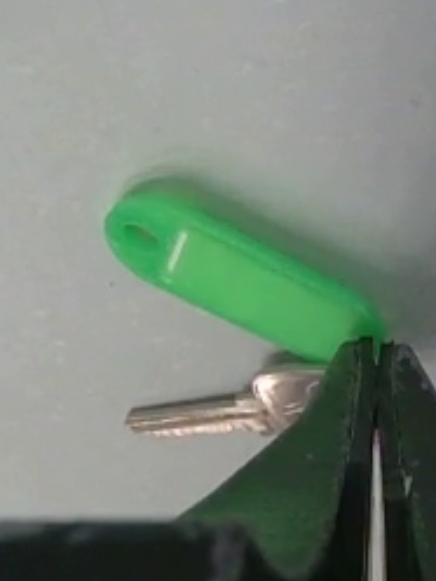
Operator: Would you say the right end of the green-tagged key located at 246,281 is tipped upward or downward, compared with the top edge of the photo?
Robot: Downward
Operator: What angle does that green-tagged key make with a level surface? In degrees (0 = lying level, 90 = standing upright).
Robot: 0°
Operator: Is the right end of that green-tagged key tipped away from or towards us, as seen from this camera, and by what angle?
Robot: Away from us by 6°
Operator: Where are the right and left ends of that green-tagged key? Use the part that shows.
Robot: 374,354 and 114,206
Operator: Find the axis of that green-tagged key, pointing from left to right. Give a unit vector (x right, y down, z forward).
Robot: [0.86, 0.50, 0.09]
